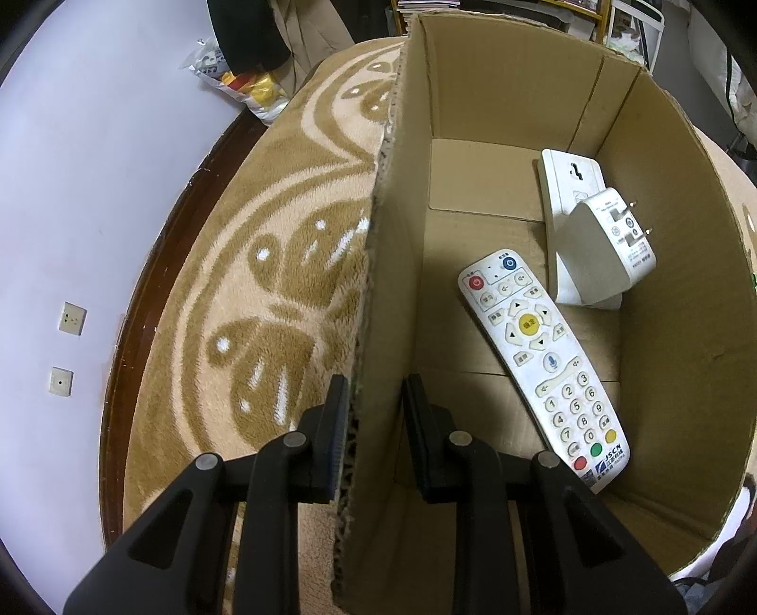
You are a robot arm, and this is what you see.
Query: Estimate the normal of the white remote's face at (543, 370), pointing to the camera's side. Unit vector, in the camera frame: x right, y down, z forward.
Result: x=-0.19, y=-0.33, z=-0.93
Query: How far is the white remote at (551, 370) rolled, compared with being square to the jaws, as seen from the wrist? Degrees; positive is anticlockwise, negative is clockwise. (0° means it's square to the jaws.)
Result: 32
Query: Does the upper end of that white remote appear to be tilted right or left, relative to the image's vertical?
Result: Left.
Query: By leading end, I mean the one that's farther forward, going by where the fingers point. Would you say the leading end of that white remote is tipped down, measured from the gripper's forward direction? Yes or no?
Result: No.
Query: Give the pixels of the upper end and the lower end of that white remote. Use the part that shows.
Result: (479, 258) and (605, 488)
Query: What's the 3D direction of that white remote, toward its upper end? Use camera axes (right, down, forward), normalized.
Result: x=-0.44, y=-0.82, z=0.38
